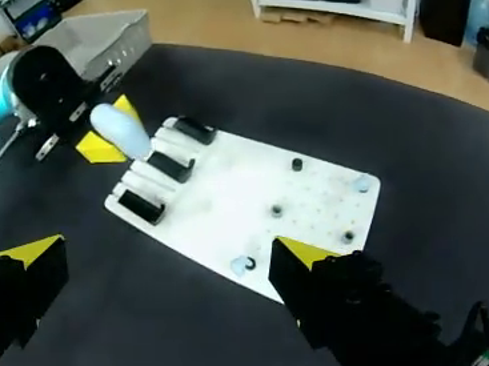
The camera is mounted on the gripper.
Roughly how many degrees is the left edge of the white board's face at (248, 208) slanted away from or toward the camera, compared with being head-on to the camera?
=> away by 7°
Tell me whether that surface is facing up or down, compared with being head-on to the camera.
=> up
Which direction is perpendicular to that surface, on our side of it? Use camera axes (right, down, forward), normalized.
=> (-0.13, -0.49, -0.86)
